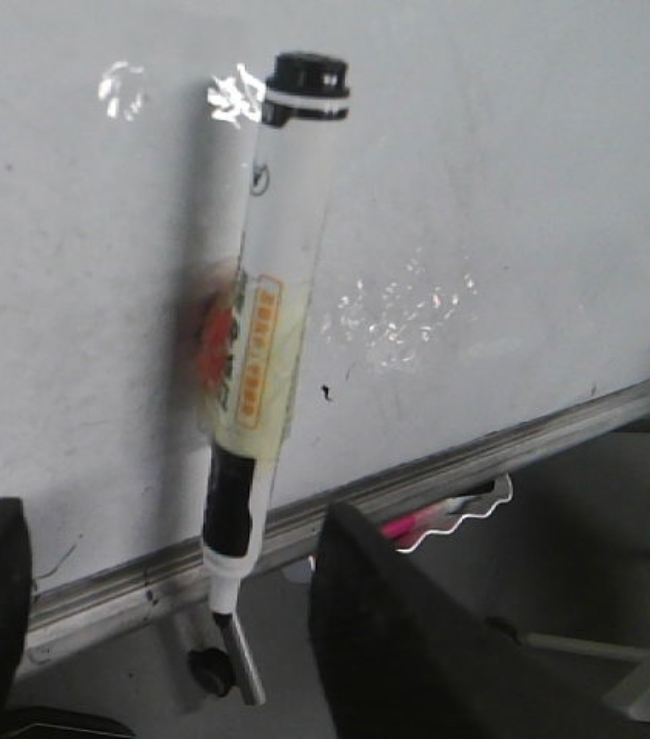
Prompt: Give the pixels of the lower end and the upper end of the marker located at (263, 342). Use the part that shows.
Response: (213, 628) and (315, 54)

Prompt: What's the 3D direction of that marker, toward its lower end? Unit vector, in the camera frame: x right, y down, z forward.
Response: [-0.19, 0.86, 0.47]

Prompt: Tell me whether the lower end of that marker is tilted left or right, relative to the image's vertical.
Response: left

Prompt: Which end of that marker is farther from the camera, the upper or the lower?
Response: the lower end

